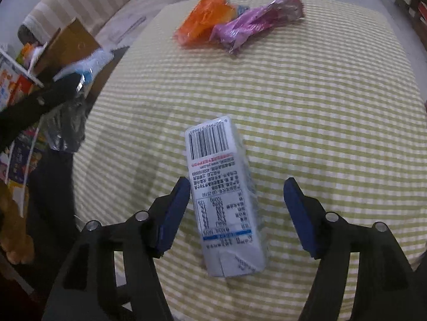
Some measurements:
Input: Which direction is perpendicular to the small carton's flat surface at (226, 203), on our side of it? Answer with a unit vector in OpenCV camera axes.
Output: (-0.35, -0.22, -0.91)
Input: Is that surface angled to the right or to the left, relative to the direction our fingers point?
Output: Left
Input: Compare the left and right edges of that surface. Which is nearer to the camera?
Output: Right
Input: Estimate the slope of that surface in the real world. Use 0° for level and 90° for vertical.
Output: 3 degrees
